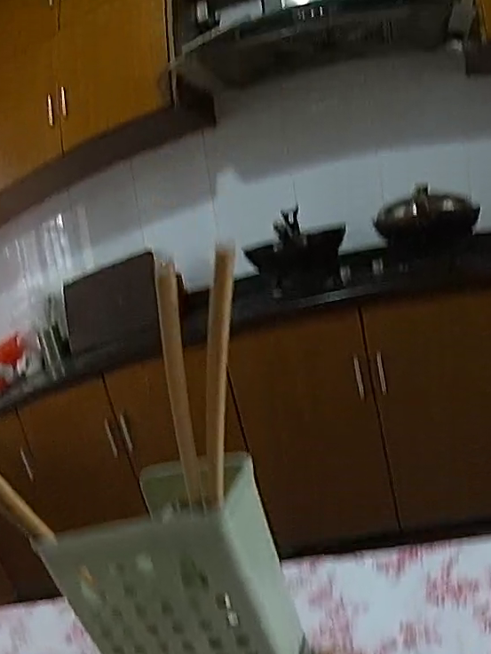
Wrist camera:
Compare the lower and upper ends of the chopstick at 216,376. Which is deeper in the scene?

Lower

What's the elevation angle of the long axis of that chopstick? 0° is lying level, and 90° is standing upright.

60 degrees

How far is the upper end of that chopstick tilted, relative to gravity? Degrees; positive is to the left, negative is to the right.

-14

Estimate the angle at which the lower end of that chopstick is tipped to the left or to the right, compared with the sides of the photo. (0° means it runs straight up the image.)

Left by 2 degrees

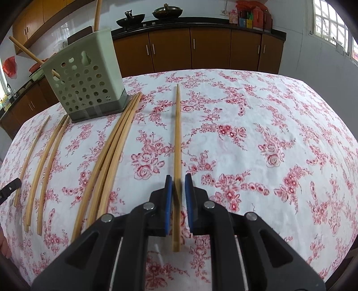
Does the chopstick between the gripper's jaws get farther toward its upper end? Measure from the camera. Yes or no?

Yes

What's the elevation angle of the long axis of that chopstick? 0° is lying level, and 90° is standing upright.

0 degrees

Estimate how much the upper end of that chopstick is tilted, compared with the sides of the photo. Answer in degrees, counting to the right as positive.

1

